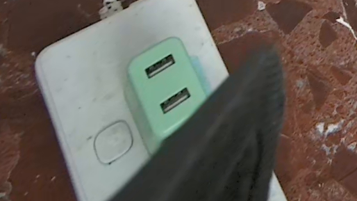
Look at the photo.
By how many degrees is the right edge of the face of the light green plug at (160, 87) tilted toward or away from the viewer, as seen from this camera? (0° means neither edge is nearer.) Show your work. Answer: Normal (right, down, forward): x=0.09, y=-0.23, z=-0.97
Result: Away by 4°.
